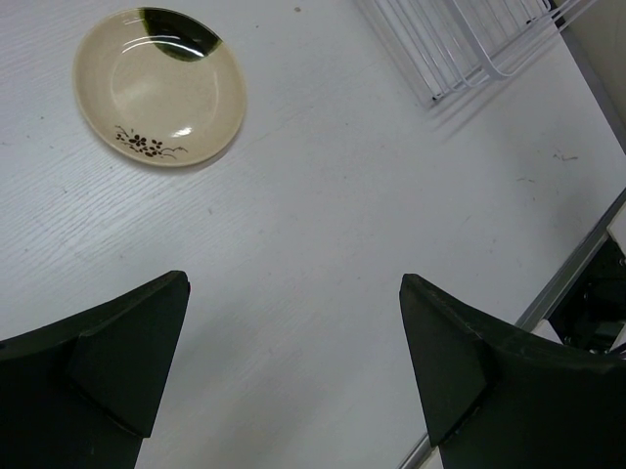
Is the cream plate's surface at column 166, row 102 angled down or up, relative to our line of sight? up
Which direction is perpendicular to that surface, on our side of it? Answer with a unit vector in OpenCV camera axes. [0.38, -0.09, -0.92]
